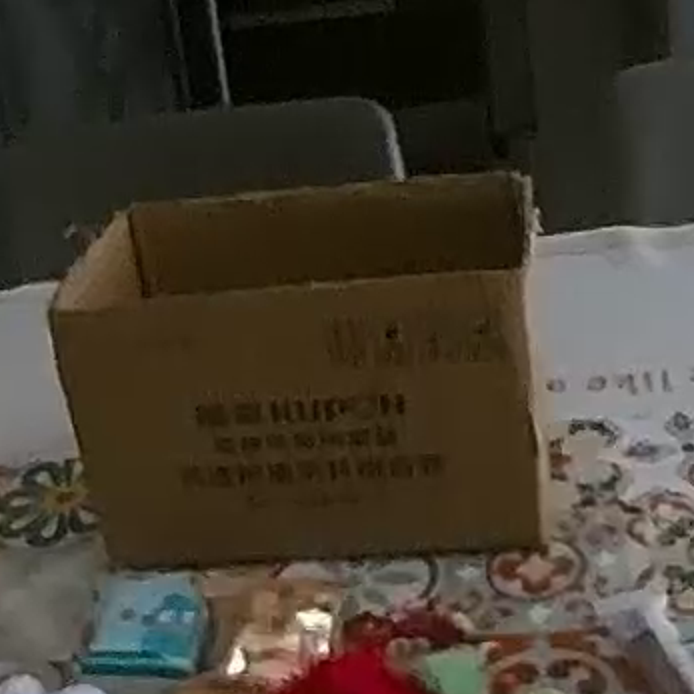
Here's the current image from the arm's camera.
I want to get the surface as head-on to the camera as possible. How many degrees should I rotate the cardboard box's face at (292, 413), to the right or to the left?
Turn it 11° right
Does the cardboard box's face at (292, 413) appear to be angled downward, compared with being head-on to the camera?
Yes
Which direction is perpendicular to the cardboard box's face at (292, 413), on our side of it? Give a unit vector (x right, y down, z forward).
(-0.13, 0.46, -0.88)
